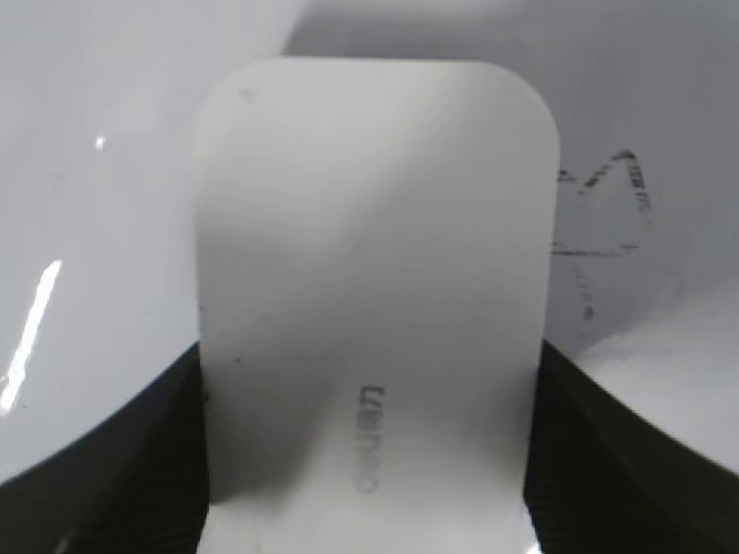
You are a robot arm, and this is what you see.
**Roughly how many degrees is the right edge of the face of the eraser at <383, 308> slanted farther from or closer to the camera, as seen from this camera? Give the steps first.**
Normal (right, down, forward): [-0.02, 0.25, -0.97]
Result: 0 deg

